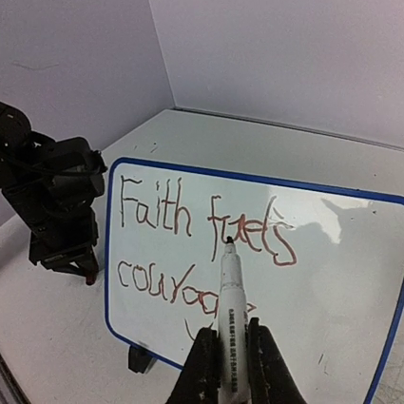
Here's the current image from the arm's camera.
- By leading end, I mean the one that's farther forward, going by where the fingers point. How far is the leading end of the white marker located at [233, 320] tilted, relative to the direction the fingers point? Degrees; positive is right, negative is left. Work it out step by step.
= Ends: upper [231, 237]; lower [234, 403]
Axis, lower to upper (right, down, forward): x=0.07, y=-0.45, z=0.89
Fingers: x=0.08, y=-0.51, z=0.86
Result: 0
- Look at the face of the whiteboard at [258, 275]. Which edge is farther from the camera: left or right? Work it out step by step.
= Normal (right, down, forward): x=-0.50, y=0.14, z=-0.86
Result: the left edge
